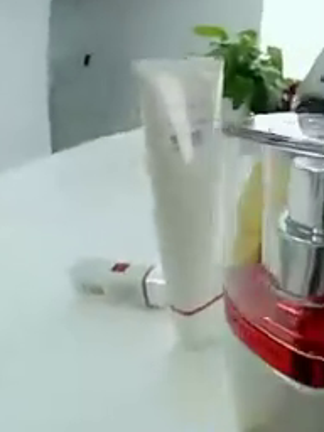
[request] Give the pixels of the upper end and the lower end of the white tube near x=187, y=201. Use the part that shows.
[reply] x=184, y=57 and x=202, y=346
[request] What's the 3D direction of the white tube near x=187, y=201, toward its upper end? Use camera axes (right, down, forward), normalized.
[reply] (-0.11, -0.94, -0.31)
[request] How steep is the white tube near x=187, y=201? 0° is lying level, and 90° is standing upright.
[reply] 88°.
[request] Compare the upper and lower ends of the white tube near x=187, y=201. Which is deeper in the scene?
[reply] The lower end.
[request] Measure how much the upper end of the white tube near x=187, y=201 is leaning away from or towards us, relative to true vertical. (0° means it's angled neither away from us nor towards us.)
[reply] 2° away from us.
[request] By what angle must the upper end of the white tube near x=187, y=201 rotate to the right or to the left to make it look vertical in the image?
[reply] Turn it 4° to the right.
